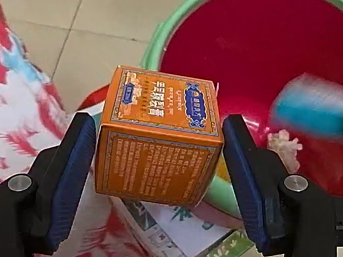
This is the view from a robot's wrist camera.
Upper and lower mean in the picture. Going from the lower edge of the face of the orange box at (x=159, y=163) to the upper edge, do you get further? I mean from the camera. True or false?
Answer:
false
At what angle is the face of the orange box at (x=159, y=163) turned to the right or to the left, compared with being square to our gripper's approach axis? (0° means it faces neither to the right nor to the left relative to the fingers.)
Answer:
2° left
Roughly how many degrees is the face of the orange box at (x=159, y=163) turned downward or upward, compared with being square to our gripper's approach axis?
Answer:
11° down
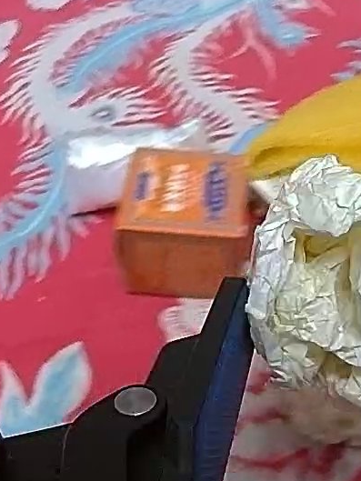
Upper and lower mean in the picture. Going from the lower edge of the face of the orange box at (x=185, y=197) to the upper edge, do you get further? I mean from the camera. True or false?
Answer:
true
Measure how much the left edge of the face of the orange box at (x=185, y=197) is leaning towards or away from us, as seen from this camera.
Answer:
1° away
